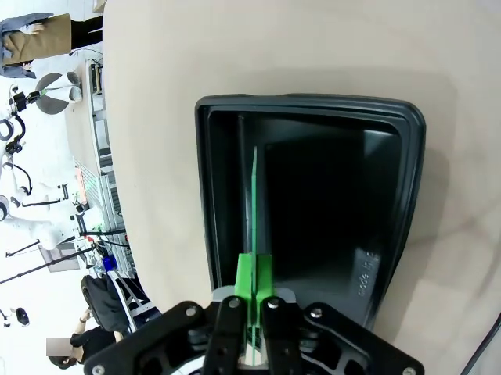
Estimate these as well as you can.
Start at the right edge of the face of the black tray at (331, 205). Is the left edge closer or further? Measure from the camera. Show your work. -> Normal (right, down, forward): [-0.72, 0.25, -0.64]
Result: Further
